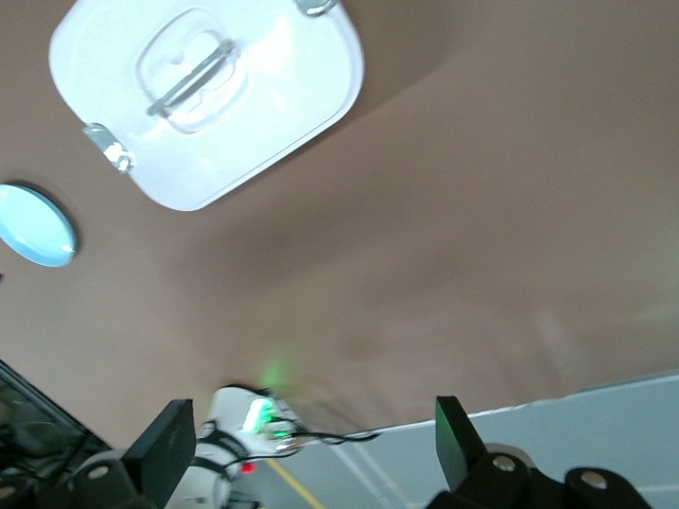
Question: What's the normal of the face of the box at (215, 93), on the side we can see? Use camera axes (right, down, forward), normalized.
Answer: [-0.23, 0.53, -0.82]

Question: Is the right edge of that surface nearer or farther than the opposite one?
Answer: Nearer

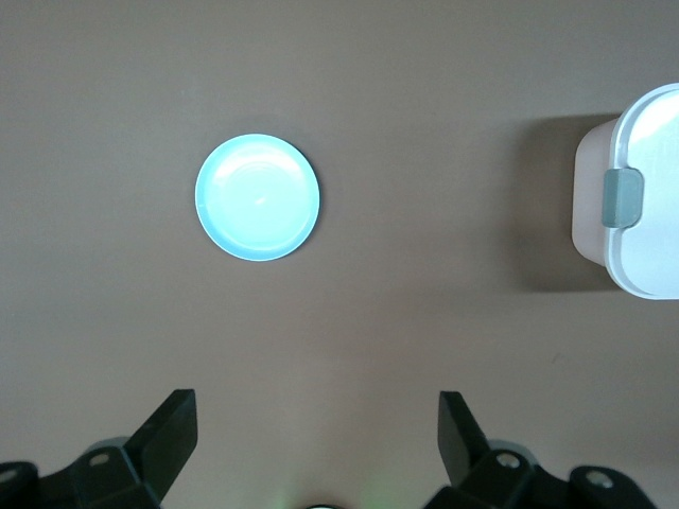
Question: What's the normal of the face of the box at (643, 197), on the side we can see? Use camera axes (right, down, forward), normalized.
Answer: [-0.08, 0.17, -0.98]

